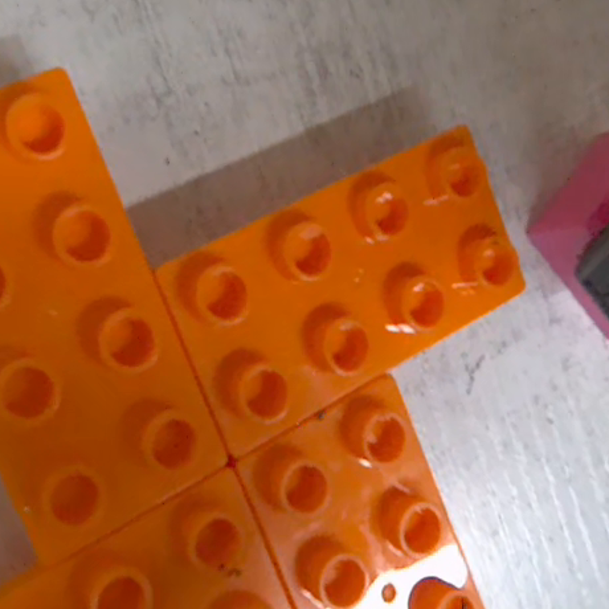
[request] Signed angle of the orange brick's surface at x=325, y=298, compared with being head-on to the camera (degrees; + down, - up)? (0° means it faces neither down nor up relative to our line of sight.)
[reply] -1
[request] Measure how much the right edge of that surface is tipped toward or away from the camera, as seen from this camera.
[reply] away by 22 degrees
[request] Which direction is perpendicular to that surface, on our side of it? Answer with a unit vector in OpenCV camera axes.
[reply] x=0.35, y=-0.01, z=-0.94
